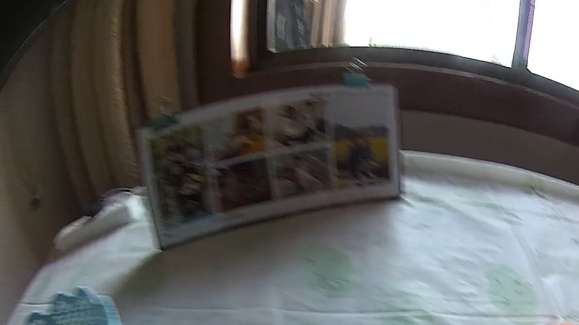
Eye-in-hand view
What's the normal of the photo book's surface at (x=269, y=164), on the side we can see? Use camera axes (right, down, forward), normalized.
[0.07, -0.02, -1.00]
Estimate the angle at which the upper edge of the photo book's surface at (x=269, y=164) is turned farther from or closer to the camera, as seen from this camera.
farther by 1°
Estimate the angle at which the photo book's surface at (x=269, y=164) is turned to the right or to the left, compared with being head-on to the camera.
0°
